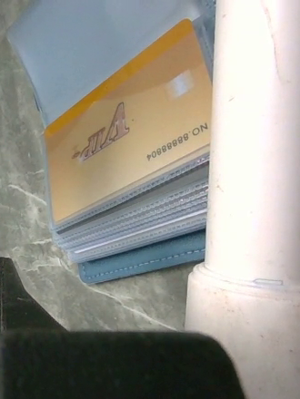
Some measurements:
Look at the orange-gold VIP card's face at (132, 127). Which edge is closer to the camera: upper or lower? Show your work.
Normal (right, down, forward): [-0.58, -0.20, -0.79]
Result: lower
